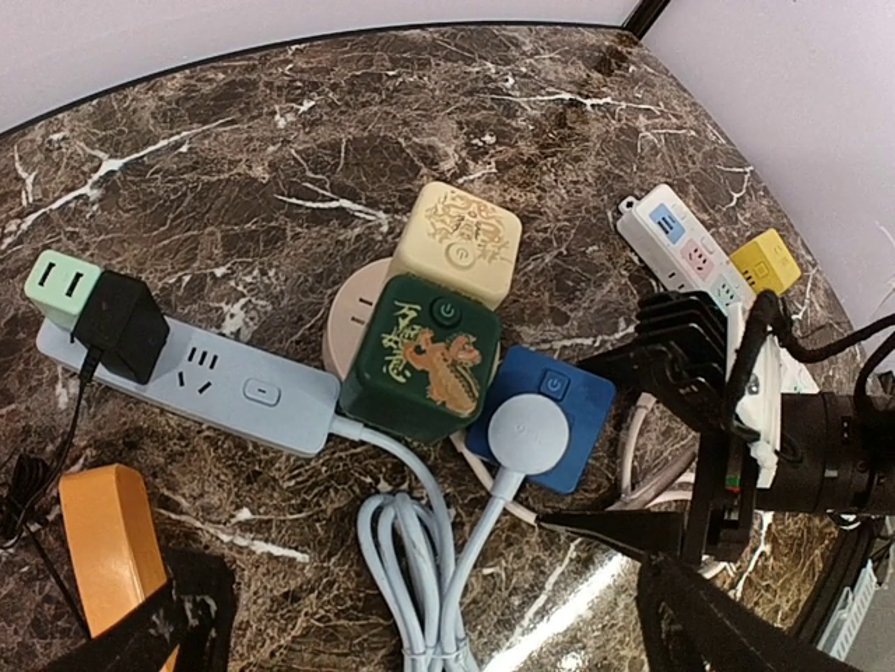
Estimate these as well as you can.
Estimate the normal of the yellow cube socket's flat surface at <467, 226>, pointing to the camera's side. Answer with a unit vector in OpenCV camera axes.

x=0.31, y=-0.38, z=-0.87

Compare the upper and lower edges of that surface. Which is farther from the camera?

upper

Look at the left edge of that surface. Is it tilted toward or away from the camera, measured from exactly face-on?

toward

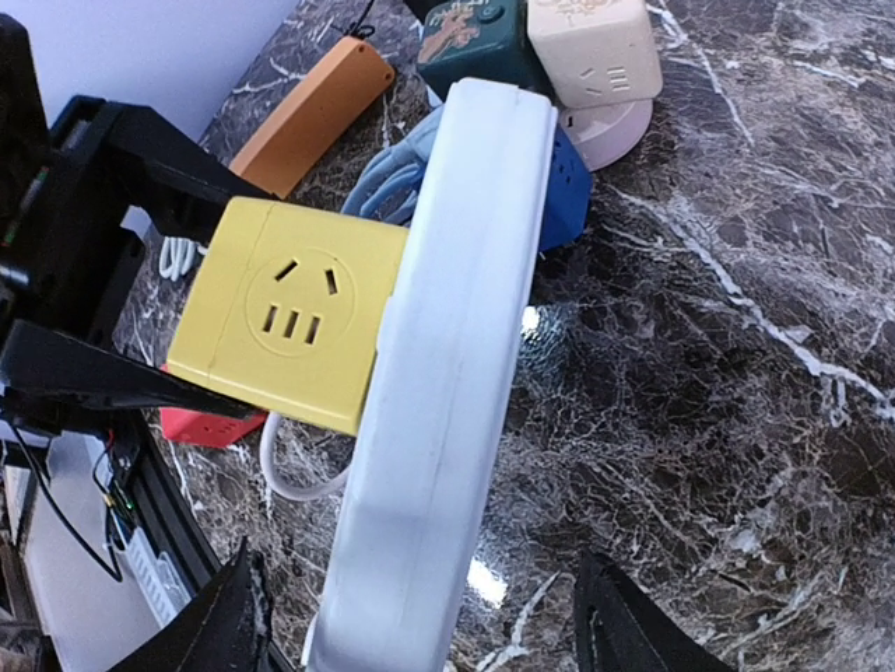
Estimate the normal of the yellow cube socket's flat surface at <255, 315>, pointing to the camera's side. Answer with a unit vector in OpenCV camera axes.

x=0.00, y=-0.27, z=-0.96

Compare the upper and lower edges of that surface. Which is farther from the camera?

upper

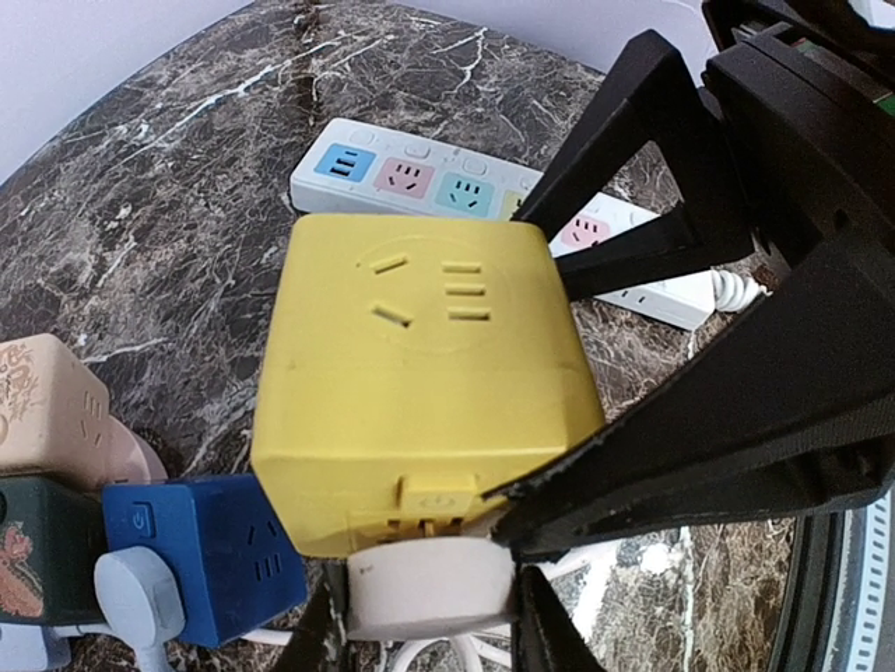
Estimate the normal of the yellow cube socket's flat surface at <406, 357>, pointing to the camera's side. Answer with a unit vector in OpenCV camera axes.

x=0.13, y=-0.64, z=-0.76

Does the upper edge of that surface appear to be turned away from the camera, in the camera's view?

yes

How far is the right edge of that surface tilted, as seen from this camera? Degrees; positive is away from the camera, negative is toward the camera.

5

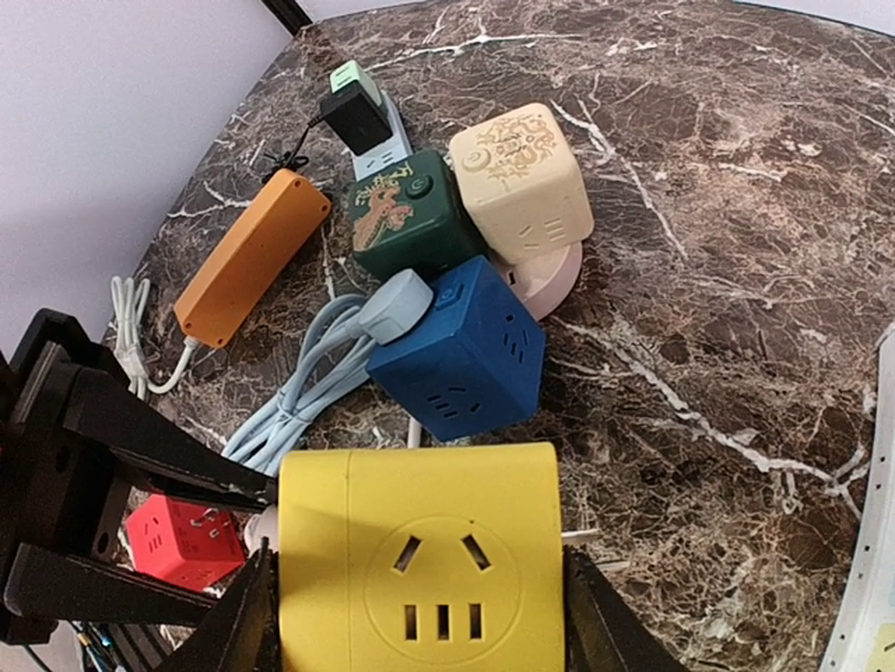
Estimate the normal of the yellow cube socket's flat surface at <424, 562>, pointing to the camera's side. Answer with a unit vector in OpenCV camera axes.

x=-0.04, y=-0.38, z=-0.92

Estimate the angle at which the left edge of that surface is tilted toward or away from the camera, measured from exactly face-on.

away by 5 degrees

